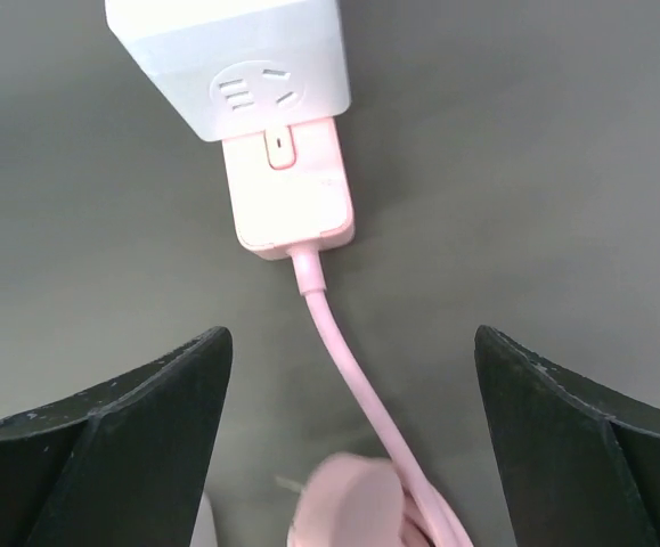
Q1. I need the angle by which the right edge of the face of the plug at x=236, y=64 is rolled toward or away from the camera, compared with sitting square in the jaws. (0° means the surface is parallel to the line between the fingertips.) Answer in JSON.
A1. {"direction": "away", "degrees": 12}

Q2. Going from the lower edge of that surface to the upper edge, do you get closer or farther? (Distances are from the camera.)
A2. Closer

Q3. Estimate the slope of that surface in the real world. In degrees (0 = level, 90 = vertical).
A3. 86°

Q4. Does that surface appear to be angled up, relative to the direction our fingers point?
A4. No

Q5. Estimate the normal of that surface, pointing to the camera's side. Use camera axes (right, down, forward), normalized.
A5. [0.18, 0.95, -0.25]

